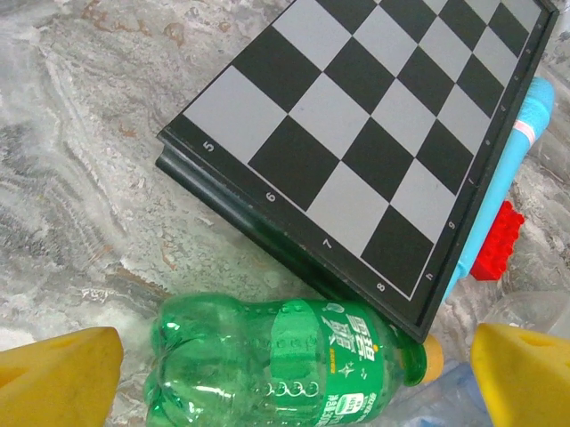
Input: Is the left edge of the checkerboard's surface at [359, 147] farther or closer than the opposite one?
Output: Closer
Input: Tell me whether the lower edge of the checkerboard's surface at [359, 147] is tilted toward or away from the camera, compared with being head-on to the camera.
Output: Toward the camera
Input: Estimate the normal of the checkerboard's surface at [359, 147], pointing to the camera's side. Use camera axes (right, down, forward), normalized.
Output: x=0.37, y=-0.20, z=-0.91
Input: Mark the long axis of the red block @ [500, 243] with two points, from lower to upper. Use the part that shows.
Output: [484, 282] and [517, 204]
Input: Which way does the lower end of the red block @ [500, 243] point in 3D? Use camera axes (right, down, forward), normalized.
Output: x=-0.55, y=0.77, z=-0.33
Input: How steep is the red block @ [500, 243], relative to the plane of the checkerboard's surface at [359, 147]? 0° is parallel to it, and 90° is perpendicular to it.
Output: 4 deg
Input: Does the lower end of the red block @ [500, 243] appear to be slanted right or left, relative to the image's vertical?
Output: Left
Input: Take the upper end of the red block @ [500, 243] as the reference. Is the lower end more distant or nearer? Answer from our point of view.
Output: Nearer
